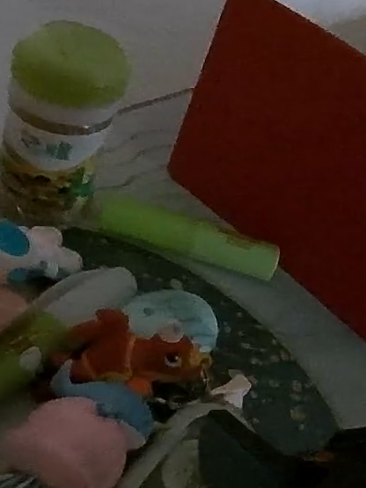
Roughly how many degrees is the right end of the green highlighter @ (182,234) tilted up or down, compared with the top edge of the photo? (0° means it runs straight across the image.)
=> 19 degrees down
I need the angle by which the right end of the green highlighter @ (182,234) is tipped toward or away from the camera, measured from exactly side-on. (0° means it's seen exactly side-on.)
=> 5 degrees away
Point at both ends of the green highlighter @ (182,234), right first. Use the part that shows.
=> (276,267) and (87,203)
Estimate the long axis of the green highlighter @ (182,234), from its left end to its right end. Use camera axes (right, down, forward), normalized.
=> [0.94, 0.32, 0.09]
